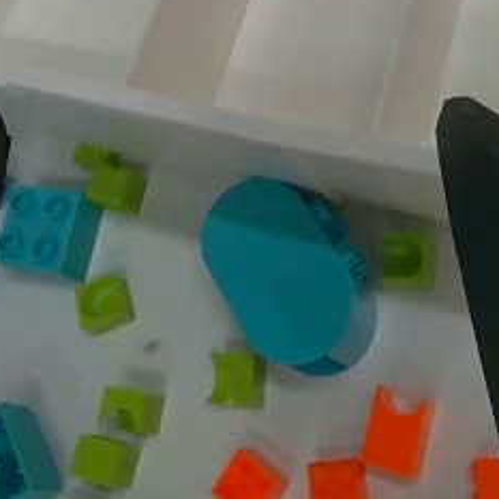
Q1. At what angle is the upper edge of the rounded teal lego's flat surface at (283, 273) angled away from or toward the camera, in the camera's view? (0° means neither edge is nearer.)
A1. Away from the camera by 13 deg

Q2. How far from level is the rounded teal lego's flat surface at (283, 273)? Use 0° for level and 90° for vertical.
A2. 1 deg

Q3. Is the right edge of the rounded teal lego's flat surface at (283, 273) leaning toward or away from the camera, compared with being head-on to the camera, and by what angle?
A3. Toward the camera by 19 deg

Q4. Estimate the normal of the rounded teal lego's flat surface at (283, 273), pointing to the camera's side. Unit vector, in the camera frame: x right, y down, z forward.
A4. [-0.36, -0.24, -0.90]

